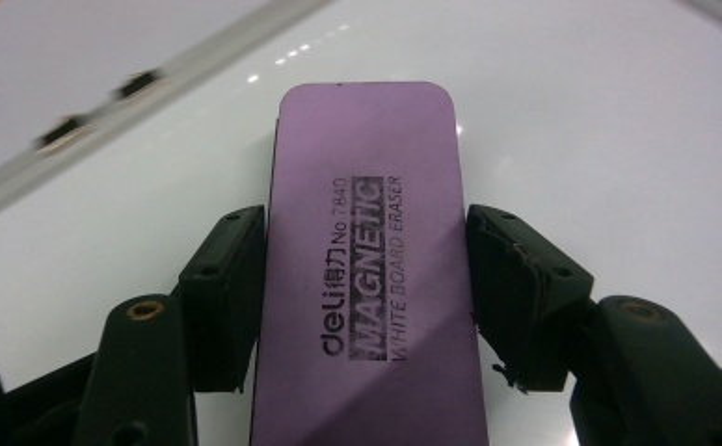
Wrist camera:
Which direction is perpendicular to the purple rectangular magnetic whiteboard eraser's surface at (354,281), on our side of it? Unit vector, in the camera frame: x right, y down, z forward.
x=0.03, y=-0.39, z=-0.92
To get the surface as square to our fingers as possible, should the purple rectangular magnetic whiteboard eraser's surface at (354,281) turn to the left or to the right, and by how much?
Turn it to the right by 4 degrees
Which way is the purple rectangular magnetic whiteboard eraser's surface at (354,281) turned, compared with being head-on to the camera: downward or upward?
Upward
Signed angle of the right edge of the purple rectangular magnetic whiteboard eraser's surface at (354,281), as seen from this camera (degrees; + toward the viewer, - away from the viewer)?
-1
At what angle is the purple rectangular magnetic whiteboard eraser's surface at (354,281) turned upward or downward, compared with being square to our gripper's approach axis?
Upward by 40 degrees
